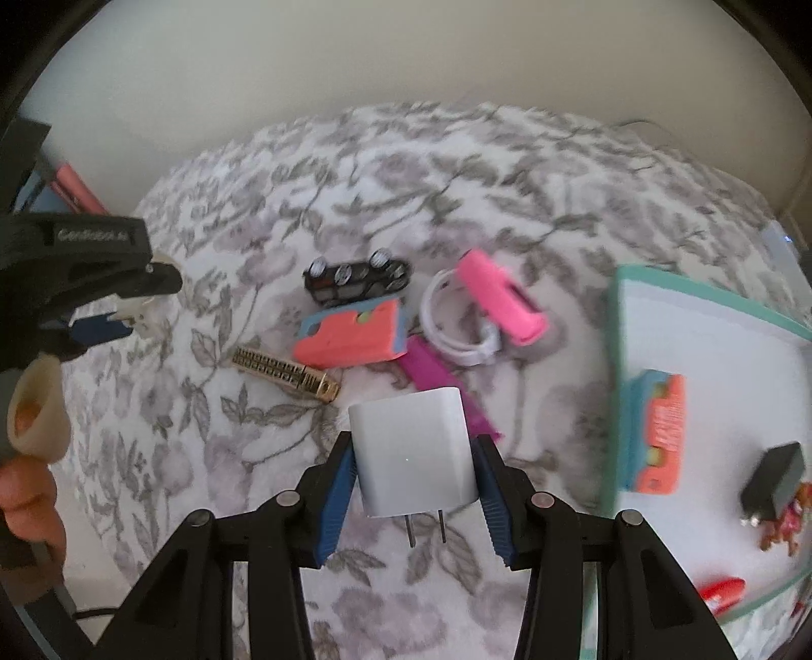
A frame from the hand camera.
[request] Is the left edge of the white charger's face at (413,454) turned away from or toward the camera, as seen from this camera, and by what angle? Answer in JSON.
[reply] {"direction": "away", "degrees": 3}
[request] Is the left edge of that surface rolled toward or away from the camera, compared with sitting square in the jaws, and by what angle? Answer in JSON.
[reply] {"direction": "away", "degrees": 4}
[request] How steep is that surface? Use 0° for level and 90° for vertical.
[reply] 11 degrees
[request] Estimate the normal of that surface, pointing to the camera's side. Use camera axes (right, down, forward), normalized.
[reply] [-0.08, -0.30, -0.95]
